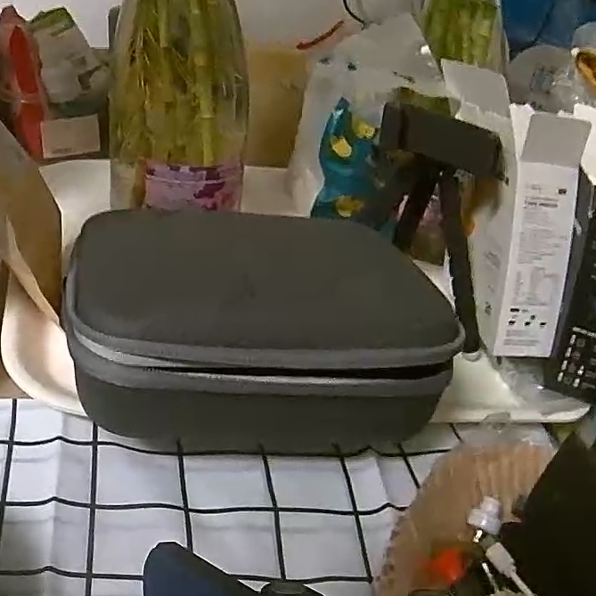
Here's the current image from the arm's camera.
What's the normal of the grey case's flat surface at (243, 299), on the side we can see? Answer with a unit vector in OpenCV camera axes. x=0.15, y=-0.84, z=-0.52
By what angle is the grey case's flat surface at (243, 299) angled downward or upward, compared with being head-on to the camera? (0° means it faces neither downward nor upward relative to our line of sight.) Up by 57 degrees
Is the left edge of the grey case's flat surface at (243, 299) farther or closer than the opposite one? Closer
